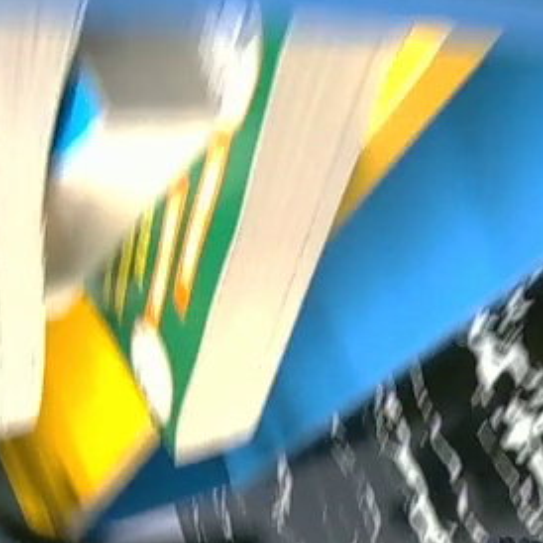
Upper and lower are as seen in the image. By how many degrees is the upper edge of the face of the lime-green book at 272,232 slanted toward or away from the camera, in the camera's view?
48 deg toward the camera
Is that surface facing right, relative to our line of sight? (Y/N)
Y
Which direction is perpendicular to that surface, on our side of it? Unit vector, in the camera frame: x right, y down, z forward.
x=0.36, y=0.72, z=-0.59
